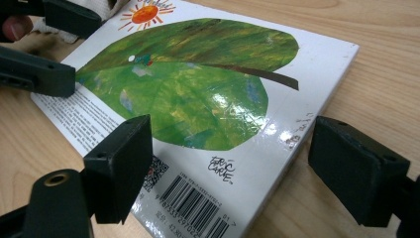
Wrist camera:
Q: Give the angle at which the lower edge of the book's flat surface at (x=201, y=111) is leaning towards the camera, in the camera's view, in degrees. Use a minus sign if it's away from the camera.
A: 31
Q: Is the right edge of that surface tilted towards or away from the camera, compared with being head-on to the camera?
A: Towards
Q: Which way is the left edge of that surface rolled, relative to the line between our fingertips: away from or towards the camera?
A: Away
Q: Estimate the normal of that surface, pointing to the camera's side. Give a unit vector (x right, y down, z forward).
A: x=-0.25, y=-0.47, z=-0.85
